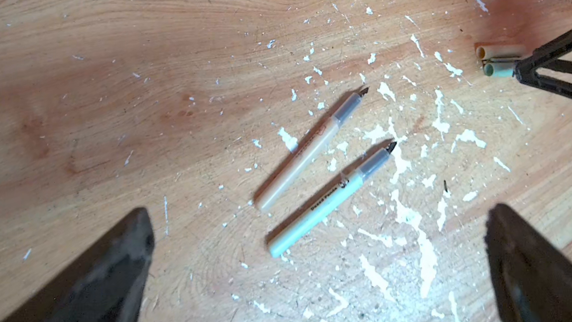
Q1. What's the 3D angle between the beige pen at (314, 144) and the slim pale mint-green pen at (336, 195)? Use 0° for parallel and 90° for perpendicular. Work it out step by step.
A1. Ends: upper (366, 87); lower (257, 208)
Axis, lower to upper (right, down, forward): x=0.72, y=-0.68, z=0.14
Other ends: right (396, 143); left (270, 252)
Other axis, left to right: x=0.82, y=-0.54, z=0.18
Result: 11°.

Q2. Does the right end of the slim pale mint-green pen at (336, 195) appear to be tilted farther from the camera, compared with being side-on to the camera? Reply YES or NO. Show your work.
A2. Ends: right (396, 143); left (270, 252)
Axis, left to right (right, down, forward): x=0.82, y=-0.54, z=0.18
Result: YES

